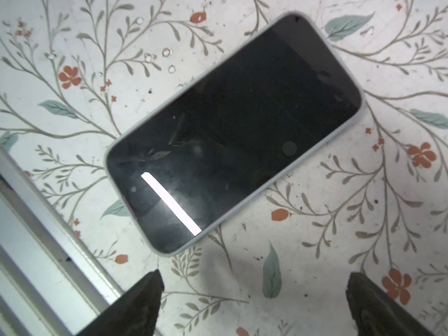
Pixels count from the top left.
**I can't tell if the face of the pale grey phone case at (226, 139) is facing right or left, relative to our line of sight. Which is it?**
Left

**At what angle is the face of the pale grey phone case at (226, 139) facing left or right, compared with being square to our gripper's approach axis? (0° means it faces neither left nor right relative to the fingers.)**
Left by 5°

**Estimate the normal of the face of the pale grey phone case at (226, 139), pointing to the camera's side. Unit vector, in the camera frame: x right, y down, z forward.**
x=-0.23, y=-0.04, z=-0.97

